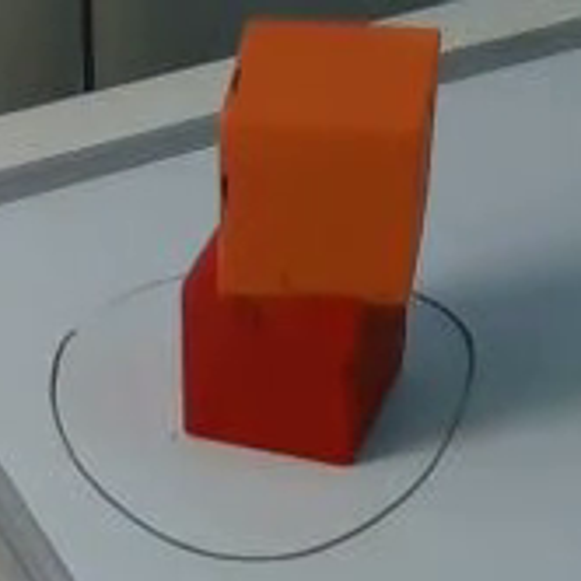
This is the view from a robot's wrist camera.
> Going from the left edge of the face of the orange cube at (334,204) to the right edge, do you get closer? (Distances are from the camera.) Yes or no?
yes
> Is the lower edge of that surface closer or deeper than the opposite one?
deeper
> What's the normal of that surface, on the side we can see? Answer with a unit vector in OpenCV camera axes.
(-0.18, 0.52, -0.83)
